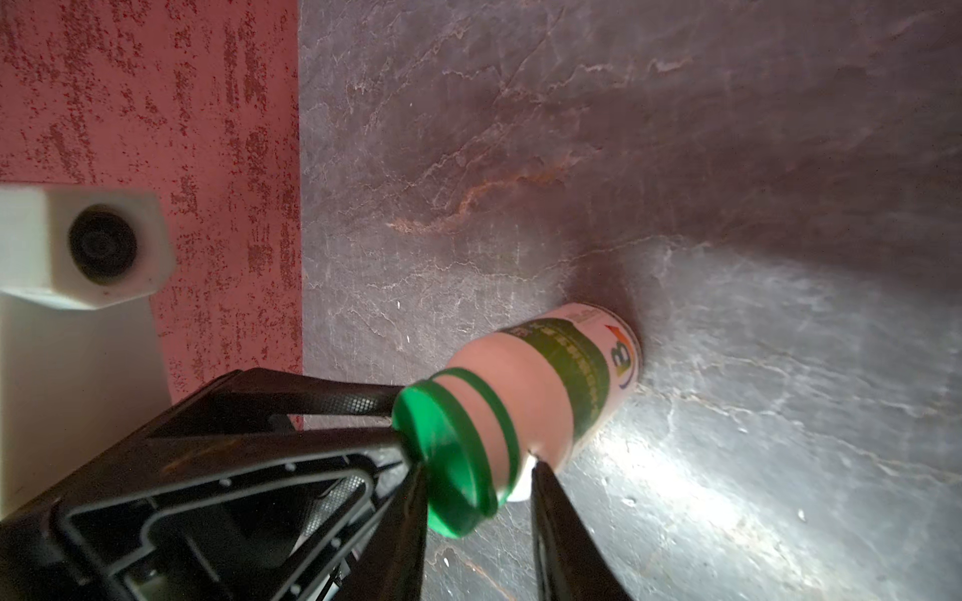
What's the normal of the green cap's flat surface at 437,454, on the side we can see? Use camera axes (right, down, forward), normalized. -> (-0.68, 0.01, -0.73)
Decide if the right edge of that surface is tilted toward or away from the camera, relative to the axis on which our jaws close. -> toward
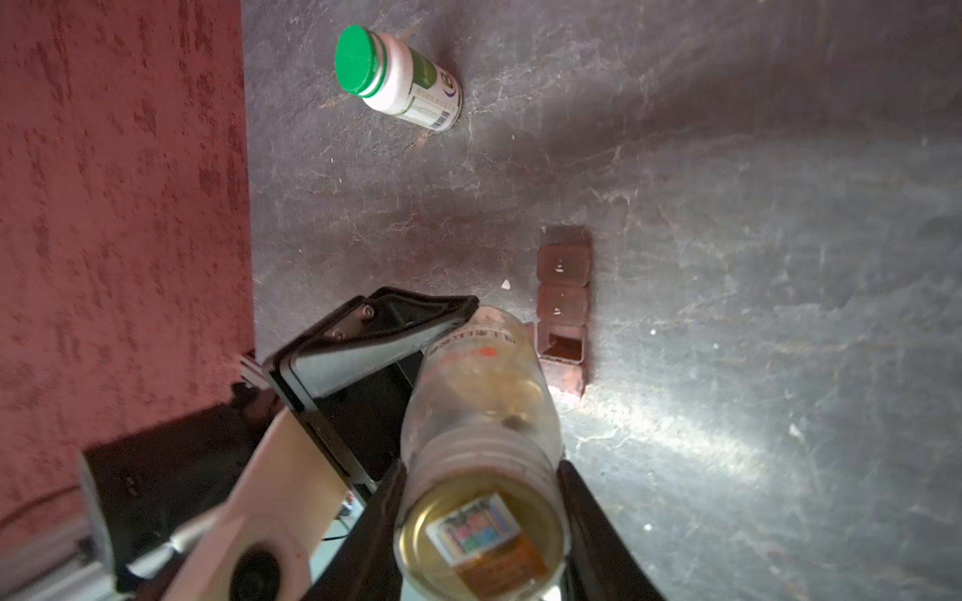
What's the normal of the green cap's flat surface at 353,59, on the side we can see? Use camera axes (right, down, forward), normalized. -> (-0.51, 0.23, -0.83)
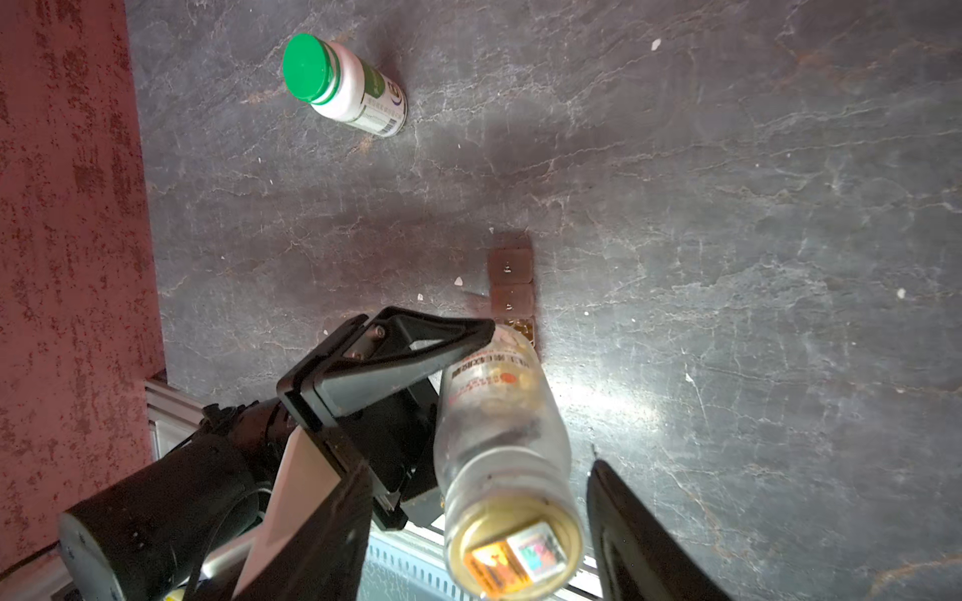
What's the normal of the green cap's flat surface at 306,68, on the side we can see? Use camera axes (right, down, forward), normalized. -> (-0.30, 0.26, -0.92)
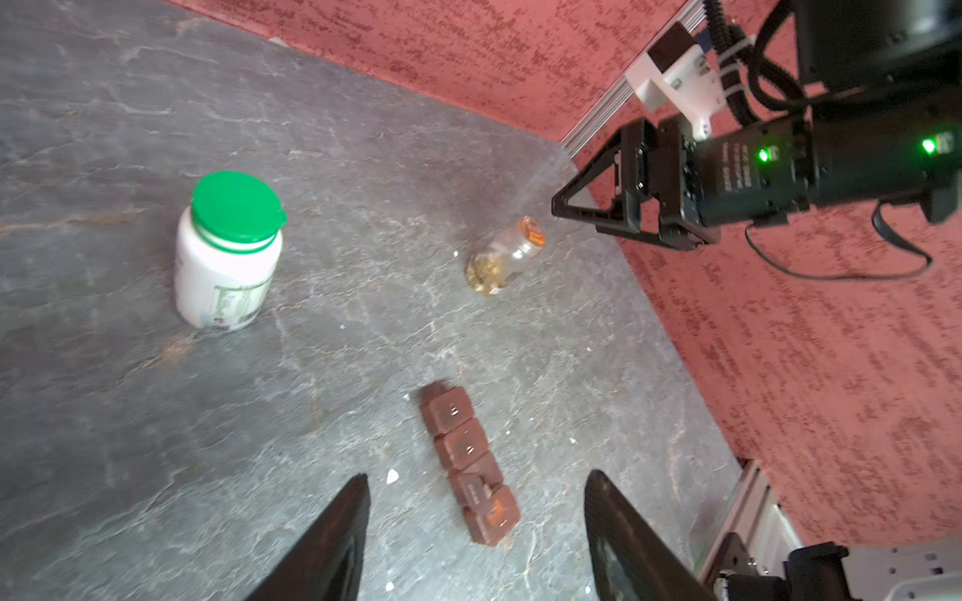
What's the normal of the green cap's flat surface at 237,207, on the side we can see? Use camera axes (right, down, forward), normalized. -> (0.62, -0.40, -0.67)
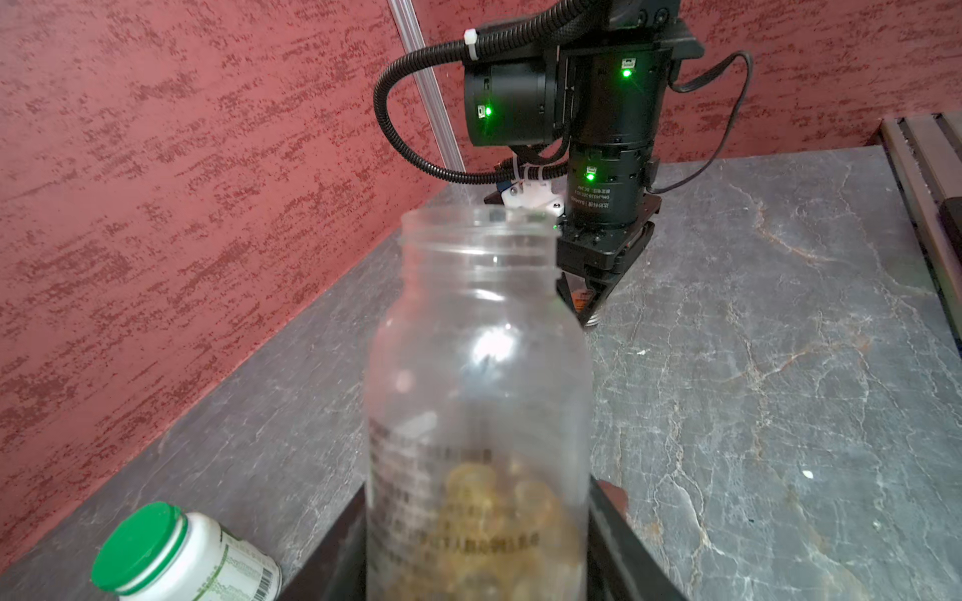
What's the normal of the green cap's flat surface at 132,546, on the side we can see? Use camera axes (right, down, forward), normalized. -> (-0.22, -0.76, -0.61)
